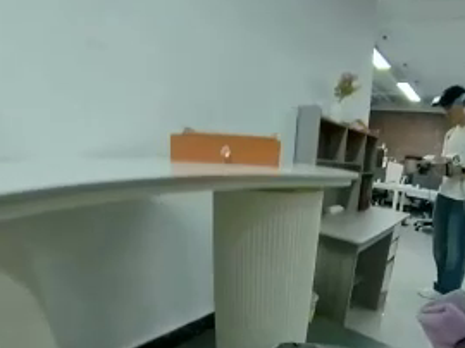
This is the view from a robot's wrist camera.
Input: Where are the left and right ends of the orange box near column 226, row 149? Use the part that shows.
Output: column 170, row 145 and column 280, row 153
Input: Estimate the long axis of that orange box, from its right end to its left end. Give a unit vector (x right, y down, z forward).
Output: x=-1.00, y=-0.06, z=0.05
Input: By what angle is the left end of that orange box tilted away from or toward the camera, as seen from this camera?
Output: Away by 4 degrees
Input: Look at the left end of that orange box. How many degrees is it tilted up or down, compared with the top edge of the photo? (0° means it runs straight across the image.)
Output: Up by 4 degrees
